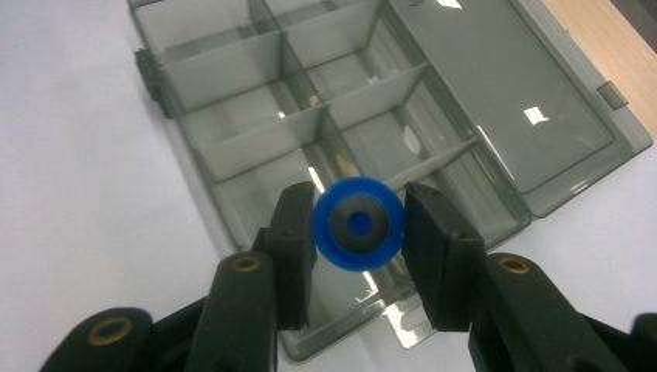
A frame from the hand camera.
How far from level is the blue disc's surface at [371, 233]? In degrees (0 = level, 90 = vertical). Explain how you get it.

Normal (right, down, forward): (-0.02, 0.01, -1.00)
Up: (0.13, -0.29, -0.95)
Result: 20 deg

